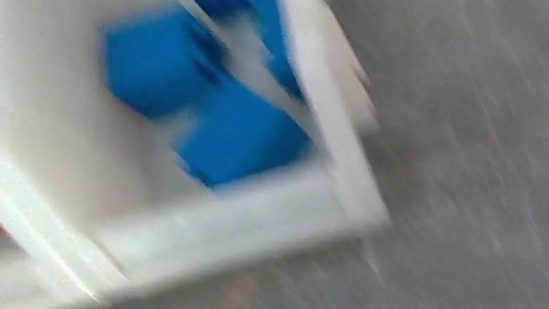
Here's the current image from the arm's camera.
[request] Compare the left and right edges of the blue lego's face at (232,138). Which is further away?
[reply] left
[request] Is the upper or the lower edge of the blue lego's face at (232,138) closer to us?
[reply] lower
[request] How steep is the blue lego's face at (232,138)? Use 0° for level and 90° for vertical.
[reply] 1°
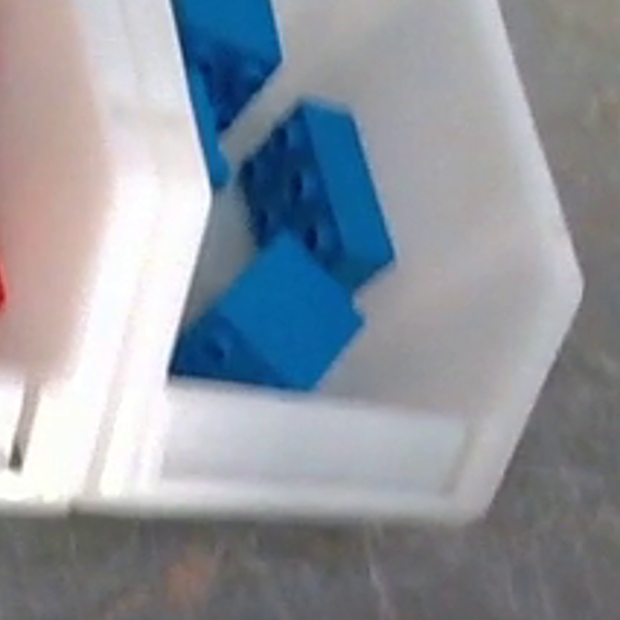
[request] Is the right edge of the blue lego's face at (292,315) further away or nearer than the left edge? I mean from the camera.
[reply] further away
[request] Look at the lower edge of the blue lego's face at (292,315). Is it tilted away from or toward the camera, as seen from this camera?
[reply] toward
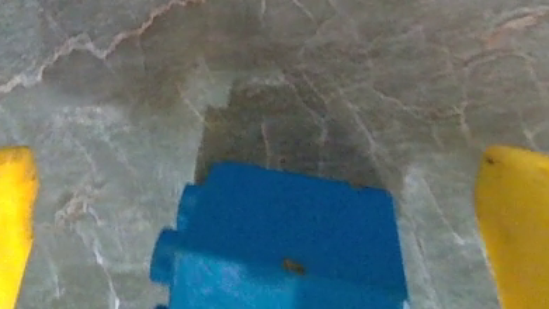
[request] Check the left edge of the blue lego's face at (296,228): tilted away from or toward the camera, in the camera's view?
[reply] toward
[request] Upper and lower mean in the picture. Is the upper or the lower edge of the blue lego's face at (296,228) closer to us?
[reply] lower
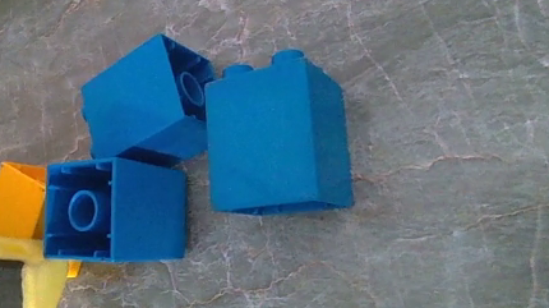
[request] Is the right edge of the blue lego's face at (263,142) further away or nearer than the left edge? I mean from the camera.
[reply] nearer
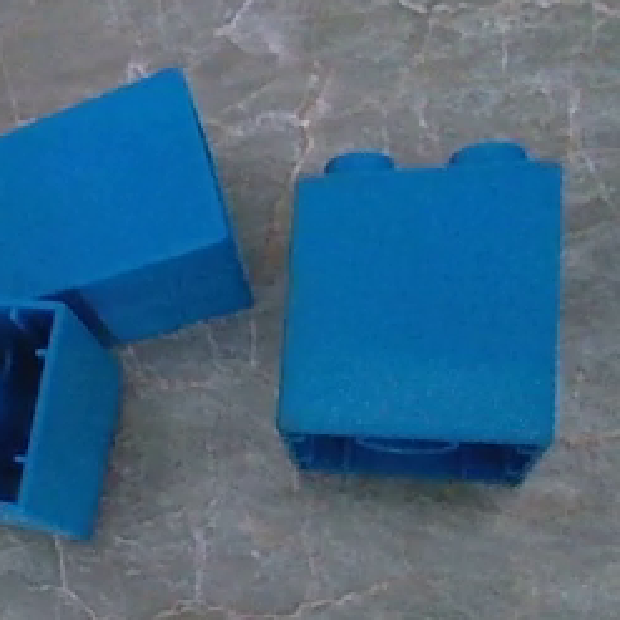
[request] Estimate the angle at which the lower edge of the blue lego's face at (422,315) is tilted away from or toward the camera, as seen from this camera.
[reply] toward by 18°
